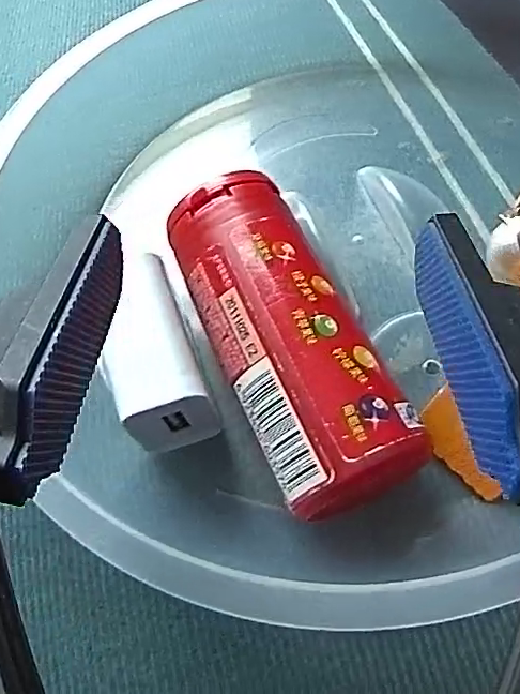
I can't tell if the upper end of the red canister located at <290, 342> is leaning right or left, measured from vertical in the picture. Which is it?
Left
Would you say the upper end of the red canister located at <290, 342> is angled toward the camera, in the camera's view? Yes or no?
No
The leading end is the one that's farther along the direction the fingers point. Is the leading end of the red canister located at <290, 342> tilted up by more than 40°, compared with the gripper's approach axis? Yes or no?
No
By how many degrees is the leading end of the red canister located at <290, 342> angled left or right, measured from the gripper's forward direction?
23° left
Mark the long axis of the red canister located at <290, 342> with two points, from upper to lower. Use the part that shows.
<213, 179> and <372, 500>
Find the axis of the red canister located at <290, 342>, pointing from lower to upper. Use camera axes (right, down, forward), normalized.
[-0.36, -0.82, 0.44]
